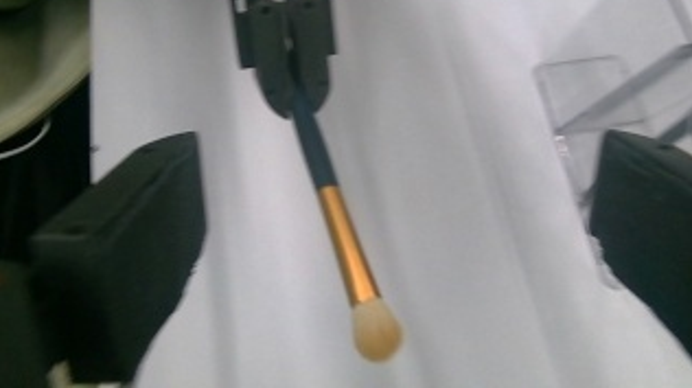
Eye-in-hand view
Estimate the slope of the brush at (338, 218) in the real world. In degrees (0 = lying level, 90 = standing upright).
24 degrees

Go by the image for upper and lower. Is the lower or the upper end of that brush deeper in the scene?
upper

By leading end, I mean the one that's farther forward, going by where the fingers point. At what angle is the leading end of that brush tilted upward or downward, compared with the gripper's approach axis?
29 degrees up

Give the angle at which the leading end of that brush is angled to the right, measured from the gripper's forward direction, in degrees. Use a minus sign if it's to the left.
-21

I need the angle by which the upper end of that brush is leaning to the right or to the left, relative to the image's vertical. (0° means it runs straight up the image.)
20 degrees left

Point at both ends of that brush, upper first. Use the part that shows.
(292, 90) and (388, 358)

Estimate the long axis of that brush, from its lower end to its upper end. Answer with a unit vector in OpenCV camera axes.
[-0.30, -0.78, 0.55]

